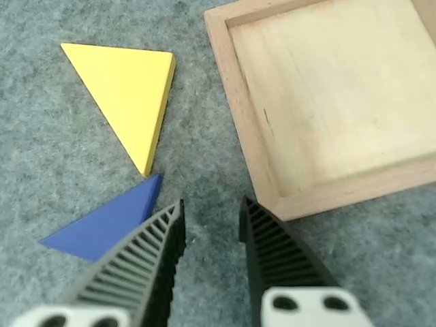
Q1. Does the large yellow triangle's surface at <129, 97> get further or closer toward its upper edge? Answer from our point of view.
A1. further

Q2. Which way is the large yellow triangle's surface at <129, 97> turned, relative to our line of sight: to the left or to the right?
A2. to the left

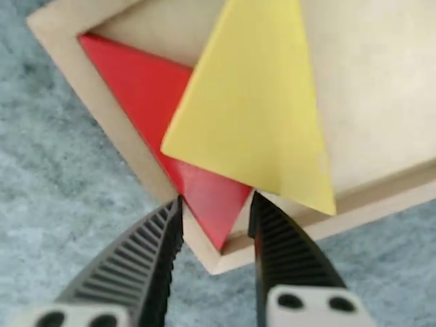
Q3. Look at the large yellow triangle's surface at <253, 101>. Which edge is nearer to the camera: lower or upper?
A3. the upper edge

